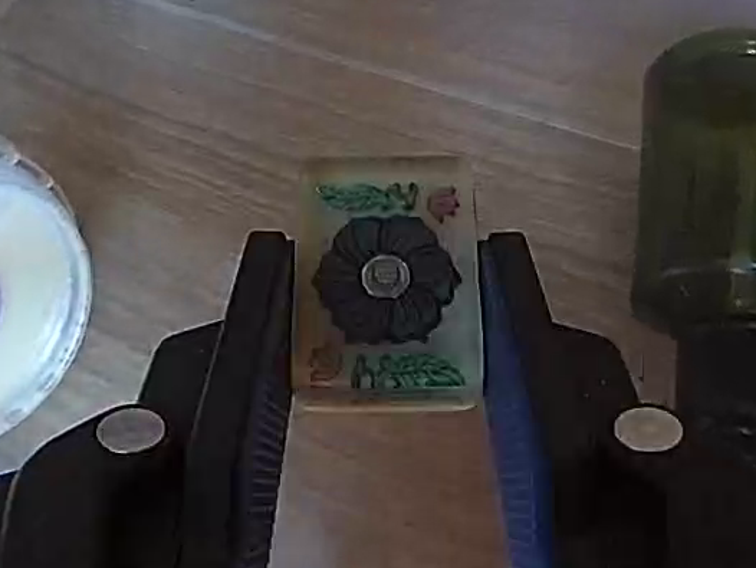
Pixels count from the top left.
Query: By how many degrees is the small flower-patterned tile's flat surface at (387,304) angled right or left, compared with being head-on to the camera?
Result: Left by 6 deg
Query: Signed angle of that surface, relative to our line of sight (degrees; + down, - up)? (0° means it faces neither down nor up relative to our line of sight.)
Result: -14
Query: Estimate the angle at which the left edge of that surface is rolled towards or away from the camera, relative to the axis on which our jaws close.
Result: Away from the camera by 7 deg
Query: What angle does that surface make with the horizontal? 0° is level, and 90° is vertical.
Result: 7 deg
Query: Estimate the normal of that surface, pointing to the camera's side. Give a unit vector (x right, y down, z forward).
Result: [-0.11, -0.27, -0.96]
